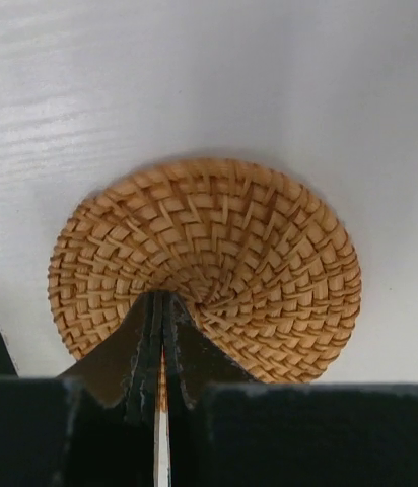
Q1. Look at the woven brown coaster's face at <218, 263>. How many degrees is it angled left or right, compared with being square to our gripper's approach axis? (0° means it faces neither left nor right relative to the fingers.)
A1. 2° left

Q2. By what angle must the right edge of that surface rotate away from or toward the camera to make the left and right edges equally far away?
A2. turn it 4° toward the camera

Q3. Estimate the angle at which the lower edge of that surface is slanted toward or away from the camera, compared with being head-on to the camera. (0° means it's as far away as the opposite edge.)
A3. 29° away

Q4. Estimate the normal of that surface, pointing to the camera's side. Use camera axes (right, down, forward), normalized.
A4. x=0.05, y=0.45, z=-0.89

